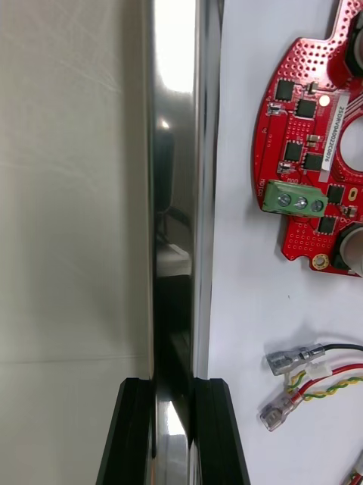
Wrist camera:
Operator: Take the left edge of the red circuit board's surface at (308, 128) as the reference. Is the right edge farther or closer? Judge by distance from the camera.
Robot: Farther.
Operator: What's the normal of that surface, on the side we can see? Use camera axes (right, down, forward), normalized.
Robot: x=0.08, y=0.26, z=-0.96
